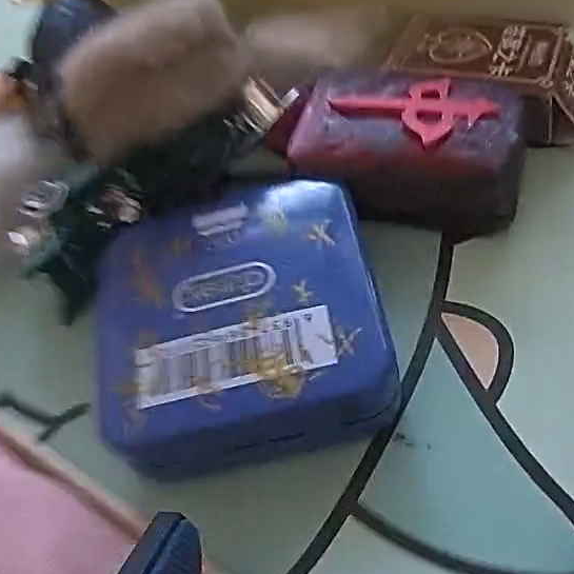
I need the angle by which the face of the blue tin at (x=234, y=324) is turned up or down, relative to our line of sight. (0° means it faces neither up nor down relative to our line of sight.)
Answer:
Up by 34°
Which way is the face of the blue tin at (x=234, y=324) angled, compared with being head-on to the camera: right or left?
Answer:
Left
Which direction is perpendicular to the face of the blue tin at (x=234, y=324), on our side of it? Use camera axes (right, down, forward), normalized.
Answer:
[-0.23, -0.58, -0.78]
